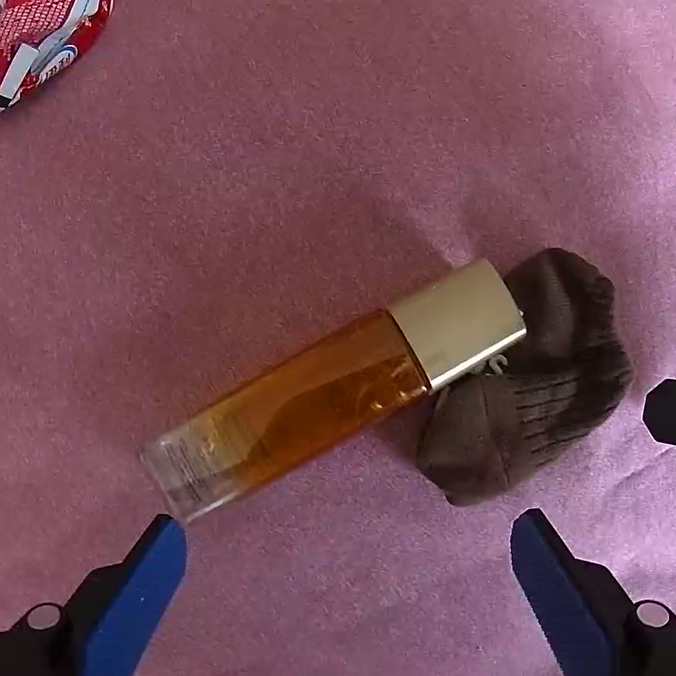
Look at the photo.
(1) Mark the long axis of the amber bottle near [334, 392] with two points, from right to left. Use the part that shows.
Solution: [510, 292] and [158, 493]
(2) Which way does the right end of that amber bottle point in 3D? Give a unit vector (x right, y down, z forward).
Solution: (0.87, -0.49, 0.07)
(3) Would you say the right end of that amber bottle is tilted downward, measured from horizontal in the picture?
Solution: No
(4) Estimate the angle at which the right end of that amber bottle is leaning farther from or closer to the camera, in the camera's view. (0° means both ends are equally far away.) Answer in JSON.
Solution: {"direction": "none", "degrees": 0}
